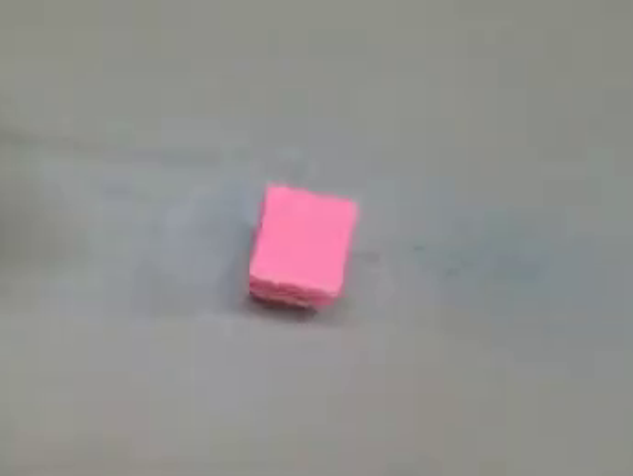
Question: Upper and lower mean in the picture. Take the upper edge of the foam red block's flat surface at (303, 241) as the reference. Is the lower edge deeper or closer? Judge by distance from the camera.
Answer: closer

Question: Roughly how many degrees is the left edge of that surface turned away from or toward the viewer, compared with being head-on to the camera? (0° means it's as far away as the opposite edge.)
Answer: 5 deg toward the viewer

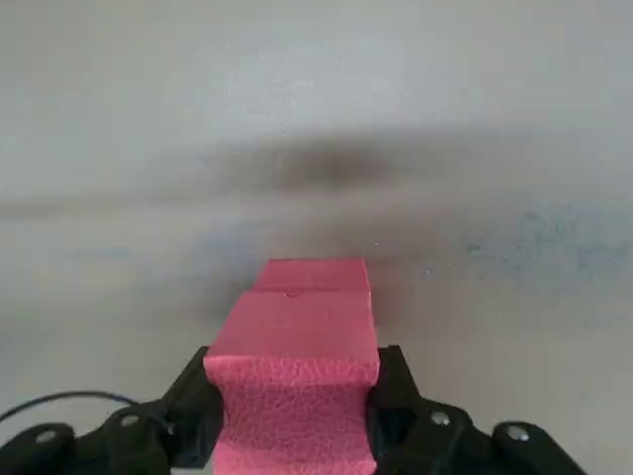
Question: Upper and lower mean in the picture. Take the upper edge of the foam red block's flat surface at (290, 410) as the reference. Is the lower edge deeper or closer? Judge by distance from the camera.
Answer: deeper

